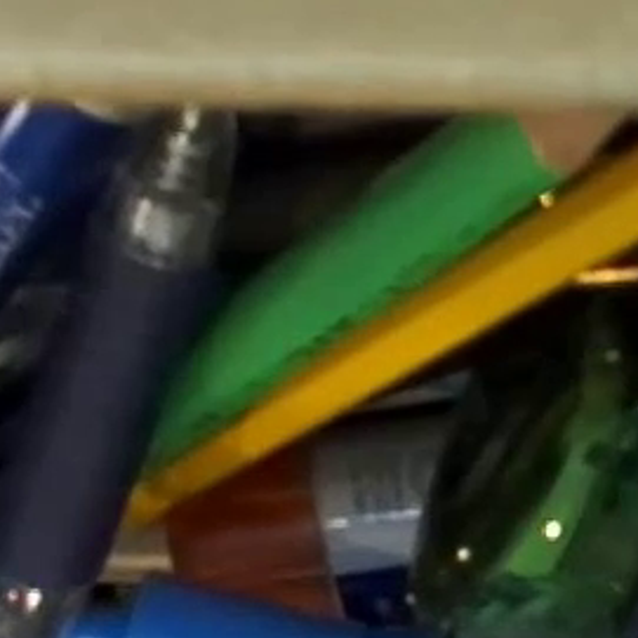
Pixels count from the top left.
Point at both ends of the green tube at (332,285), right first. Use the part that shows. (528,131) and (126,449)
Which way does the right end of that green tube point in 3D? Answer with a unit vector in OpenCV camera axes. [0.55, -0.47, -0.69]
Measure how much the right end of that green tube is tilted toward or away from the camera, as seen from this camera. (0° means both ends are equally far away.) 43 degrees toward
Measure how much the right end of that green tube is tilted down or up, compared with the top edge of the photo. 38 degrees up
